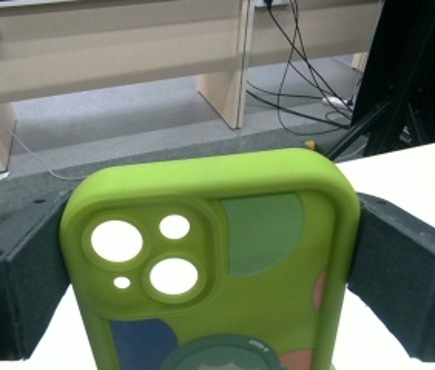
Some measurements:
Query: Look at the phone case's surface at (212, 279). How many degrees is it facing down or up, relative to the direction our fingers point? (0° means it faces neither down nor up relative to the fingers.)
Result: down by 5 degrees
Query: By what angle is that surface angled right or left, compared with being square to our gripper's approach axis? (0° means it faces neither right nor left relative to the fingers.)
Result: right by 3 degrees
